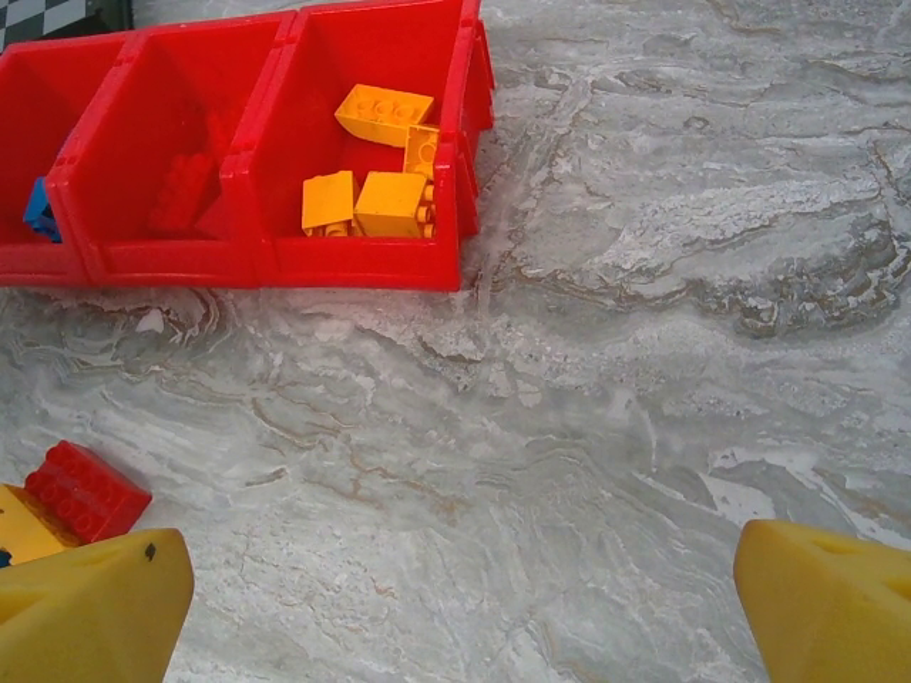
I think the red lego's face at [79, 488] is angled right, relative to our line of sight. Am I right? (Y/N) N
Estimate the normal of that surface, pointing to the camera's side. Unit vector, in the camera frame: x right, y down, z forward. x=-0.07, y=-0.55, z=-0.83
